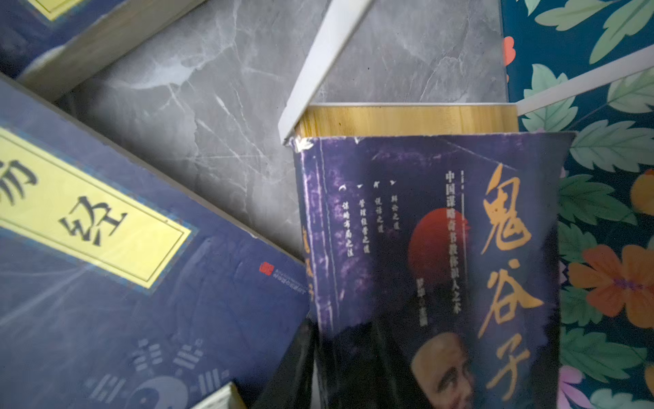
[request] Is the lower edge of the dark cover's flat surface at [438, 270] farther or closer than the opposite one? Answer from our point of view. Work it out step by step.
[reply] Normal (right, down, forward): x=0.30, y=0.08, z=-0.95
Result: farther
